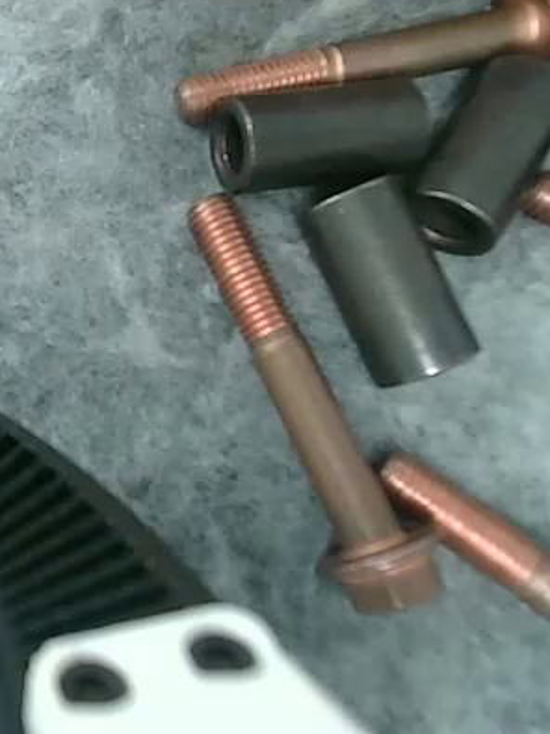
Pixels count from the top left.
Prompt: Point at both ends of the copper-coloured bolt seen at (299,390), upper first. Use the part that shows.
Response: (205,199) and (406,608)

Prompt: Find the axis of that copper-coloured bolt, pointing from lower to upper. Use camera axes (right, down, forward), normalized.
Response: [-0.41, -0.91, 0.07]

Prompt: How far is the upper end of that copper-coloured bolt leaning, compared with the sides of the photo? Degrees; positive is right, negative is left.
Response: -26

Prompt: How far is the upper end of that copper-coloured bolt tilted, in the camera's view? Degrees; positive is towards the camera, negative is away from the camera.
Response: -2

